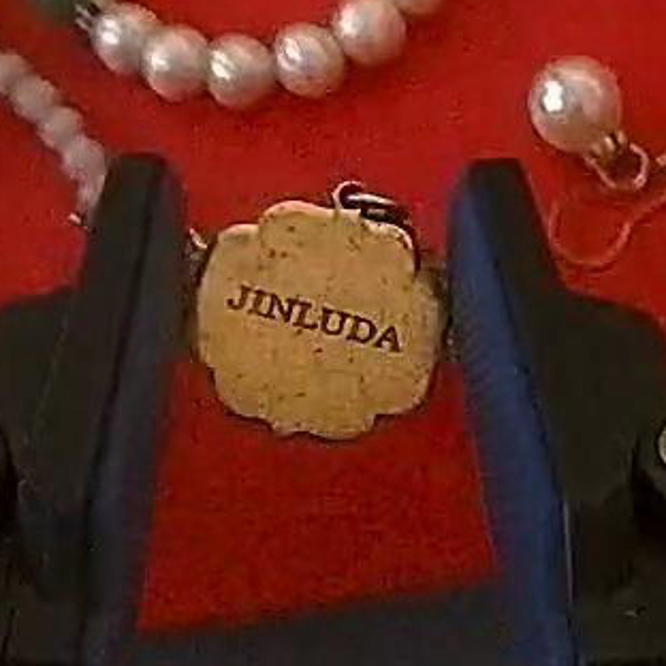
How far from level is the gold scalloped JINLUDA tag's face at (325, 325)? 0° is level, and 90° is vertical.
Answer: 11 degrees
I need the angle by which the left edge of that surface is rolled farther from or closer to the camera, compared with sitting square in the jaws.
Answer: 5 degrees farther
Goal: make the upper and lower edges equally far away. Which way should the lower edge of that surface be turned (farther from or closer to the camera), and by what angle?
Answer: Turn it 4 degrees farther from the camera
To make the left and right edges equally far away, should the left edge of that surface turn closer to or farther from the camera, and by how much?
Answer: Turn it 4 degrees closer to the camera
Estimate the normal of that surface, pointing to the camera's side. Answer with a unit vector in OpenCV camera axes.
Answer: x=-0.06, y=-0.07, z=-1.00
